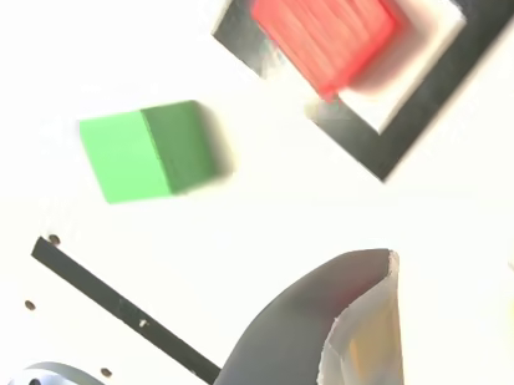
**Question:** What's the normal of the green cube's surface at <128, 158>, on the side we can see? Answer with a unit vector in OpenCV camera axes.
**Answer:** [-0.46, 0.25, -0.86]

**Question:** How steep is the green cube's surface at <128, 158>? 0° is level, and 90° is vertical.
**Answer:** 1 degree.

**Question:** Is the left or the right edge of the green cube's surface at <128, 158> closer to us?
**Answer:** Right.

